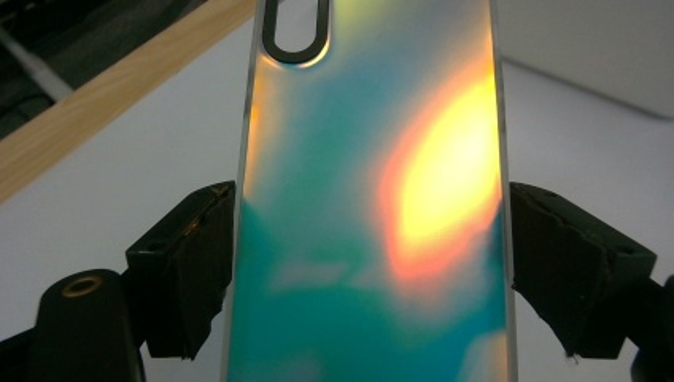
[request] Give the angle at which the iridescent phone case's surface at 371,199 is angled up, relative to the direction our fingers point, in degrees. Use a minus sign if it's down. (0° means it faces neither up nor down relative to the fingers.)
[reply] 29
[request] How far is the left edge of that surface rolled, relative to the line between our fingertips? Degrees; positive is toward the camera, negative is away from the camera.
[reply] -1
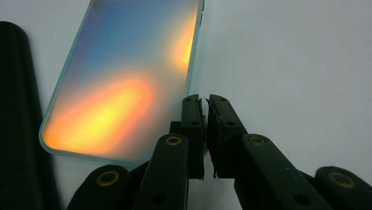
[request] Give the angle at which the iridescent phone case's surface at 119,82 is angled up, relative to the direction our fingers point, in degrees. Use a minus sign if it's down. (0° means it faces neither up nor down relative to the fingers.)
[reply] 35
